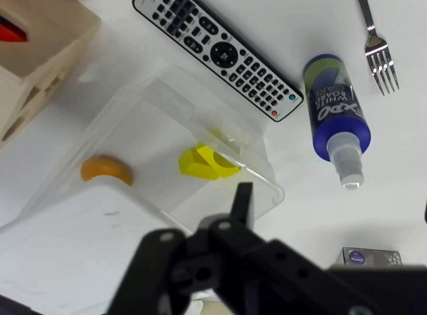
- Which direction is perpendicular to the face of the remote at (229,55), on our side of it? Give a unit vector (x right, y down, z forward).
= x=-0.12, y=0.63, z=-0.77
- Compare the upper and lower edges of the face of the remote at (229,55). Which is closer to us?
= upper
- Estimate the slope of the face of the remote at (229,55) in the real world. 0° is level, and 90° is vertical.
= 1°
